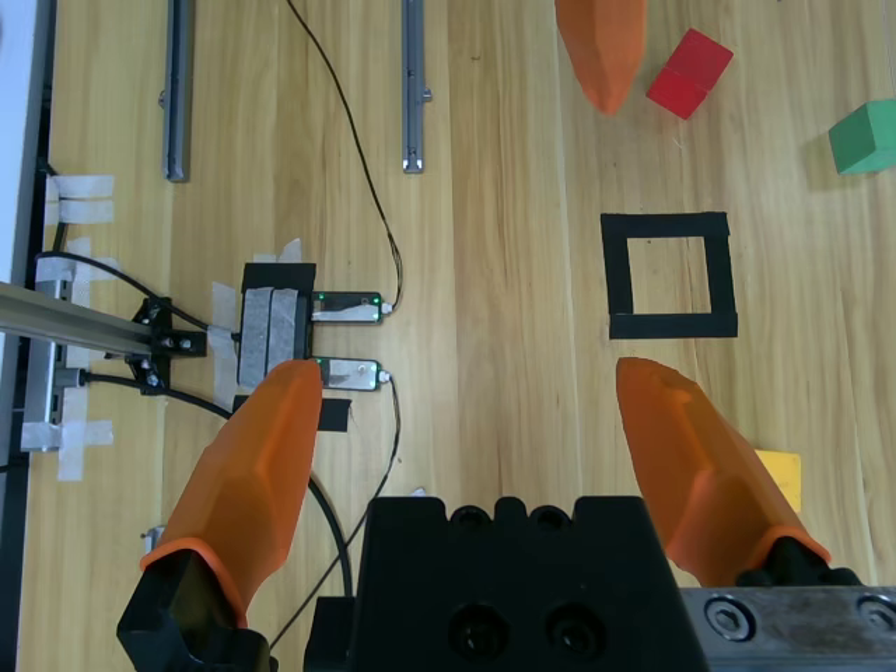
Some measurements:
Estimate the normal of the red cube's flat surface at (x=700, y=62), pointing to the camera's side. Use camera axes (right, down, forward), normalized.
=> (-0.01, -0.13, -0.99)
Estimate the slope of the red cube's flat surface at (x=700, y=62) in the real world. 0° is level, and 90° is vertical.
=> 1°.
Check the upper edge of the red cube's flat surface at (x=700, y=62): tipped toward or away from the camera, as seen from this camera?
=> Away.
